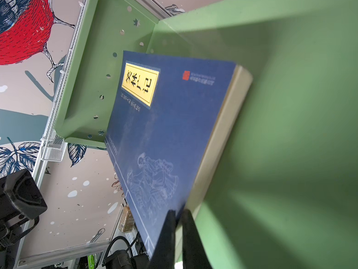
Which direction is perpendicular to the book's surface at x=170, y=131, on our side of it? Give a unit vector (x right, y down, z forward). x=-0.77, y=-0.13, z=-0.62
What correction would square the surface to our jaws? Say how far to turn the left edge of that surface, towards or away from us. turn it towards us by 51°
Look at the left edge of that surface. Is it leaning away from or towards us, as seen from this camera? away from us
